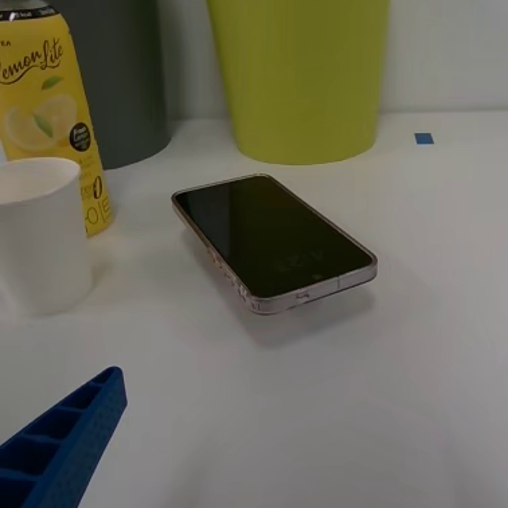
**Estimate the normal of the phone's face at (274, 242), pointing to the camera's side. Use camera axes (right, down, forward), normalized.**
[-0.10, -0.86, -0.51]

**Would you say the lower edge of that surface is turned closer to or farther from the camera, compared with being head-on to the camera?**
closer

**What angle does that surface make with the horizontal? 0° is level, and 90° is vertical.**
1 degree

